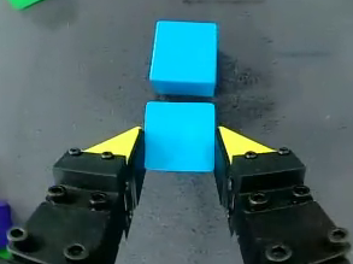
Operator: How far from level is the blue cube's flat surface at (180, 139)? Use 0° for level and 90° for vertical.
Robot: 2°
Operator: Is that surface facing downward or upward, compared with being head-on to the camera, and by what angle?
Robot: 3° up
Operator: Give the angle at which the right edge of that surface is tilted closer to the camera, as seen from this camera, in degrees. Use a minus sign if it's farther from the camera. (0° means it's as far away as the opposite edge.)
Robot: 3
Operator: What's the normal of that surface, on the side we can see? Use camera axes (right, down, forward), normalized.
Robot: [-0.07, -0.09, -0.99]
